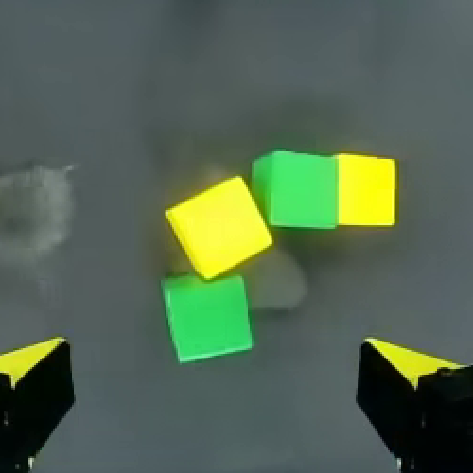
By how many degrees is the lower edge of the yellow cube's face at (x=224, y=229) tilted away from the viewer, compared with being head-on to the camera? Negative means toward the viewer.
2

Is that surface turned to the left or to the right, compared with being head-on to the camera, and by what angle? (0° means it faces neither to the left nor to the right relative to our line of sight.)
9 deg right

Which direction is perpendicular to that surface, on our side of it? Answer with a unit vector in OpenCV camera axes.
(0.19, 0.05, -0.98)

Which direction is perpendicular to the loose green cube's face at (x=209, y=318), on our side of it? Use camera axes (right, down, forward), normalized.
(0.17, 0.04, -0.98)

